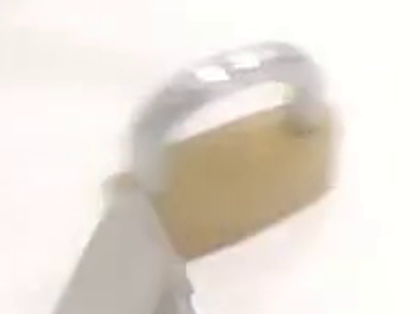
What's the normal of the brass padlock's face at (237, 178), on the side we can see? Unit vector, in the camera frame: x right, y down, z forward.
x=0.44, y=0.70, z=-0.56

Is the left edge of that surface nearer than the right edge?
yes

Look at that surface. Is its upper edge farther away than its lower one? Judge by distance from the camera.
no

